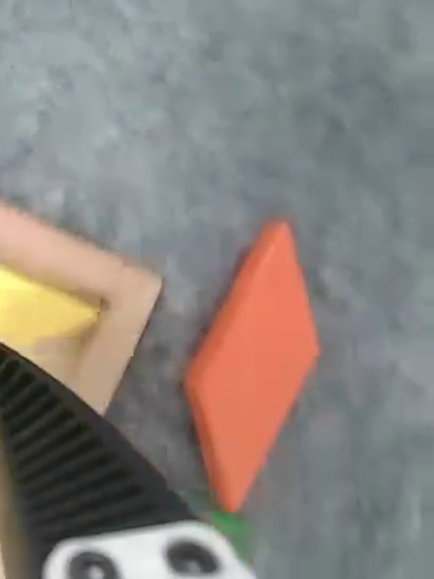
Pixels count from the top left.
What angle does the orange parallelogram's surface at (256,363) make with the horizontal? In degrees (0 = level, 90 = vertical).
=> 3 degrees.
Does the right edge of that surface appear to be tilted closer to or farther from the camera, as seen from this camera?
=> Farther from the camera.
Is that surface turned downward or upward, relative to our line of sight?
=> Downward.
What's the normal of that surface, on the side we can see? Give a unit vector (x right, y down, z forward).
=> [0.46, 0.10, -0.88]
